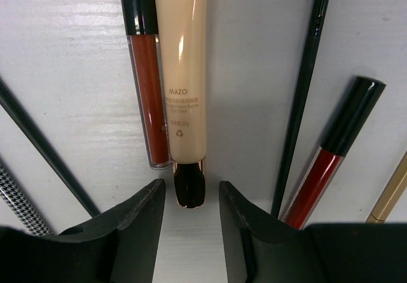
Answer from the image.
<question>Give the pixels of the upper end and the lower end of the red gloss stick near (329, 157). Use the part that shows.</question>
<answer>(373, 79) and (290, 225)</answer>
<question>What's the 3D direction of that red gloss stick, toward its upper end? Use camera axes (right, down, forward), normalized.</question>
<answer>x=0.25, y=-0.88, z=-0.41</answer>
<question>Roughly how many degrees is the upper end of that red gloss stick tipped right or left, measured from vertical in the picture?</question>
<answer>right by 29 degrees</answer>
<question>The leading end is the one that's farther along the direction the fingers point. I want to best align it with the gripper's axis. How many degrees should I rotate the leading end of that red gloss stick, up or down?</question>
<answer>turn it down by 68 degrees</answer>
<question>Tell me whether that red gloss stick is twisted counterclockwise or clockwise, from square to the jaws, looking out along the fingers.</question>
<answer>clockwise</answer>
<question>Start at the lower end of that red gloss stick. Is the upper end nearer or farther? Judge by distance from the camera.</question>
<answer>nearer</answer>
